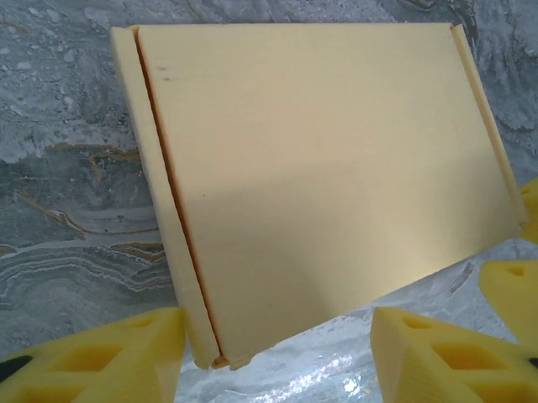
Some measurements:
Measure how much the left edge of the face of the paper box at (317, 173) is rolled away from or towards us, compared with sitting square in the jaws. 22 deg towards
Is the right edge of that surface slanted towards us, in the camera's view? no
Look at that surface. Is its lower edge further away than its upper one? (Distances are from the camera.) no
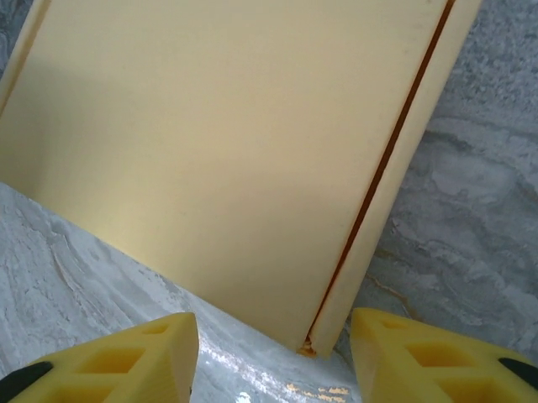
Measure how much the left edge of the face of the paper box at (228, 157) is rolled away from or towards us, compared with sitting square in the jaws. 18 deg away
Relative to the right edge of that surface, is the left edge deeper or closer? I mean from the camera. deeper
